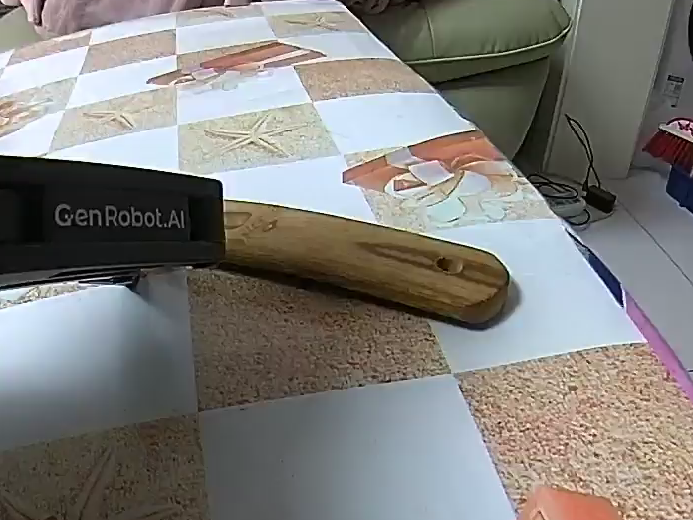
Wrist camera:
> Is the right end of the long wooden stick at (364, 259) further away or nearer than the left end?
nearer
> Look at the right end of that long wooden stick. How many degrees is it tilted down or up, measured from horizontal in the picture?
14 degrees down
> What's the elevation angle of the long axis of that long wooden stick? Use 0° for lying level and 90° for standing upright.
1 degree
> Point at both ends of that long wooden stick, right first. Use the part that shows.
(506, 298) and (220, 228)
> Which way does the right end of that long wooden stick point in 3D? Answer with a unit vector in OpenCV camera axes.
(0.94, 0.23, -0.27)
